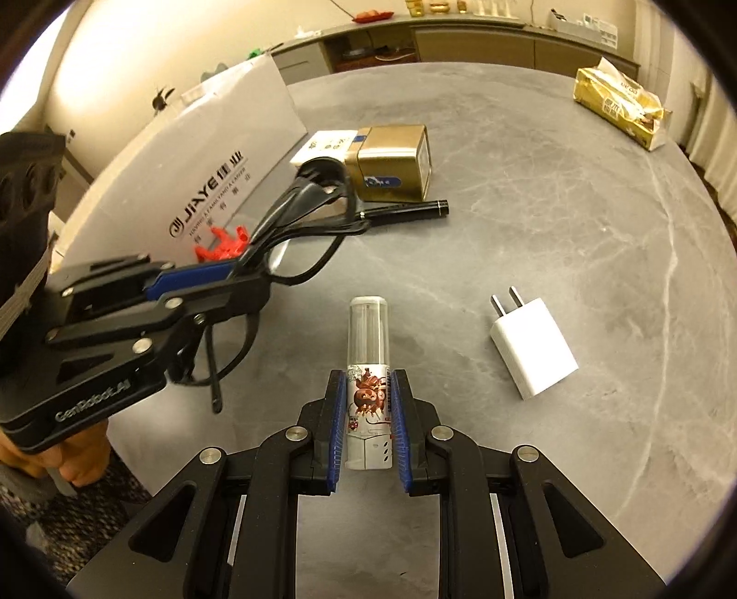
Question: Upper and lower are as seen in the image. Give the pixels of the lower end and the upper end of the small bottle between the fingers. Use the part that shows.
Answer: 369,470 and 366,295

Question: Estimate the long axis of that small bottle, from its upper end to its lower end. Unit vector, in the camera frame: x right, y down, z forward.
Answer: [0.02, 0.87, -0.49]

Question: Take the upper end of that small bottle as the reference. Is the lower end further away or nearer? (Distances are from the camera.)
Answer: Nearer.

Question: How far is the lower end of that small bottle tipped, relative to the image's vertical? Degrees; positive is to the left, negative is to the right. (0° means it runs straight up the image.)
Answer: -1

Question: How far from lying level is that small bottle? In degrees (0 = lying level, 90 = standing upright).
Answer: 1°.

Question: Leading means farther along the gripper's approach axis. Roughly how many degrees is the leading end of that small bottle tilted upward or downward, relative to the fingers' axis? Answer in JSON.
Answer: {"direction": "up", "degrees": 47}

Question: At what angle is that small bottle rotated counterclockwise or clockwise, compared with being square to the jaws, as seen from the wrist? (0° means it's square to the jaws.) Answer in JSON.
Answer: {"direction": "CCW", "degrees": 1}

